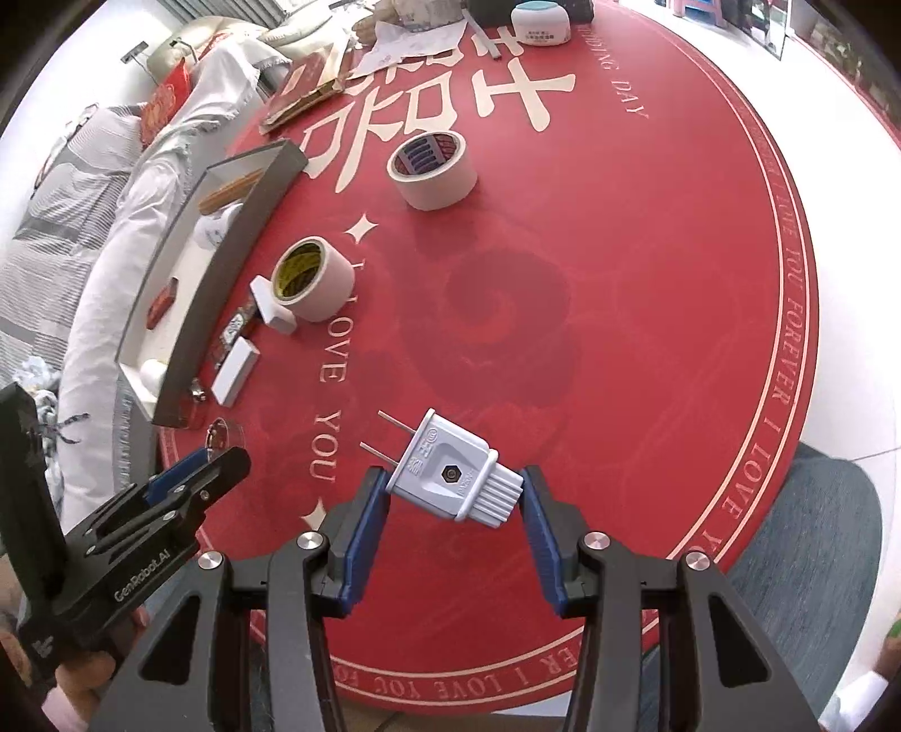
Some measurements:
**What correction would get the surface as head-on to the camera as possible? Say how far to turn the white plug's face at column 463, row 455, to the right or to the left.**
Turn it left by 6°

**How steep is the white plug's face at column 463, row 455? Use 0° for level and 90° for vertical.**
22°

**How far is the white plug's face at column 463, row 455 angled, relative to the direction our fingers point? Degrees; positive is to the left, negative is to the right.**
-4

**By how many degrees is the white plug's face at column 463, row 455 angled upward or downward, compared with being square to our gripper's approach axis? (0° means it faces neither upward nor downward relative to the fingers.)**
Up by 25°

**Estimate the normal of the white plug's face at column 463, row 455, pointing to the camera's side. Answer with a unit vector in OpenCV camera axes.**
(0.06, -0.22, -0.97)

